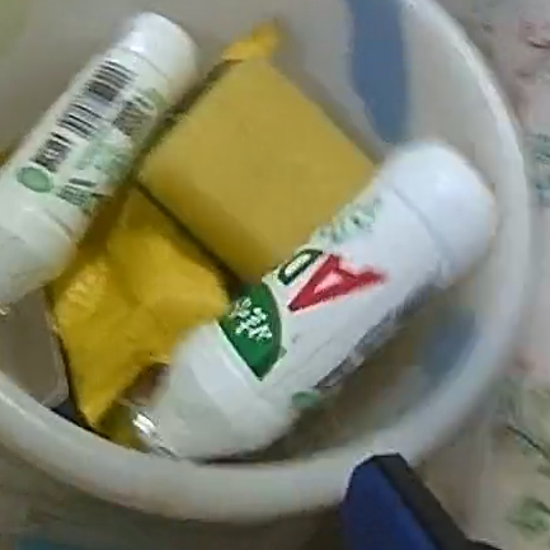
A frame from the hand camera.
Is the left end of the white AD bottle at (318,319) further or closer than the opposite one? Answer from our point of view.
closer
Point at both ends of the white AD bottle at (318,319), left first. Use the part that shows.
(152,461) and (475,168)
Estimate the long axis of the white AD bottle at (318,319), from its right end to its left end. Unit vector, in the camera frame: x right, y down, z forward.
(-0.74, 0.65, -0.14)
